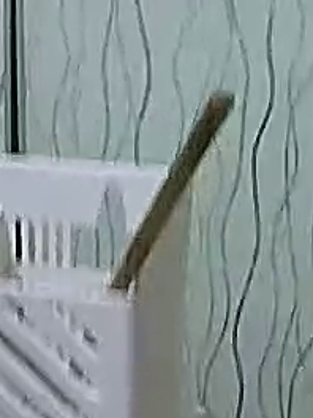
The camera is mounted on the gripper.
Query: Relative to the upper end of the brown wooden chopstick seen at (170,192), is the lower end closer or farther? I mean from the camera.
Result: Farther
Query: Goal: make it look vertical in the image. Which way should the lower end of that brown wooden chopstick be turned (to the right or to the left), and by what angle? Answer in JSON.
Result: {"turn": "right", "degrees": 29}
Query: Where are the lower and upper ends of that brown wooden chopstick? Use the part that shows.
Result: (115,292) and (226,92)
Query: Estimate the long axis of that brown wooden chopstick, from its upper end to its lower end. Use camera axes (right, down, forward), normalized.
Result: [-0.32, 0.60, 0.73]
